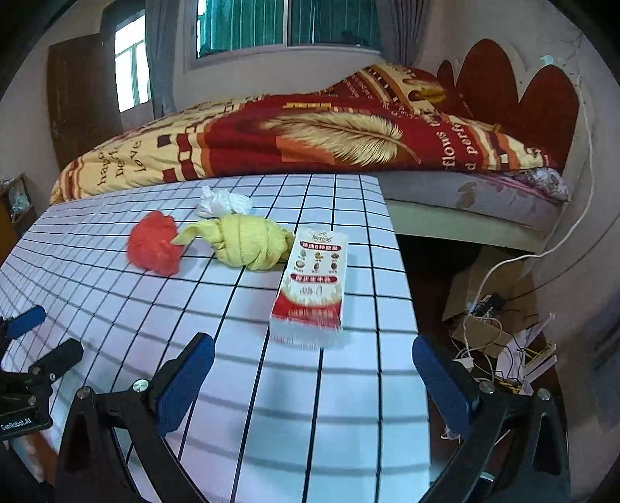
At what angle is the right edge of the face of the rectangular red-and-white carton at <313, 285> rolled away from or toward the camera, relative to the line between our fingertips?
away from the camera by 2 deg
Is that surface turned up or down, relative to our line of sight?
up
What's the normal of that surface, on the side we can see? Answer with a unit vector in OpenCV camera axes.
x=0.03, y=-0.73, z=-0.68
